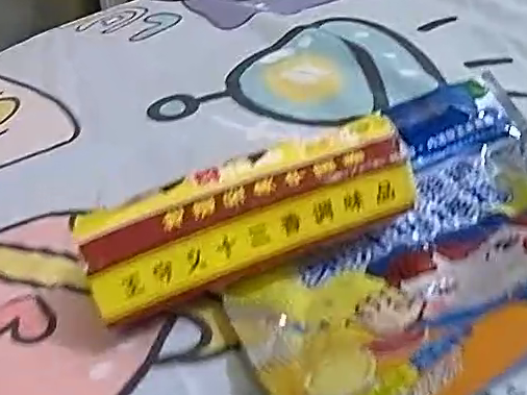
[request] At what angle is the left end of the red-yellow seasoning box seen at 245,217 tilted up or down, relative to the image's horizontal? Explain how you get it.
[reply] Ends: left 87,283; right 408,158
Result: Down by 21°.
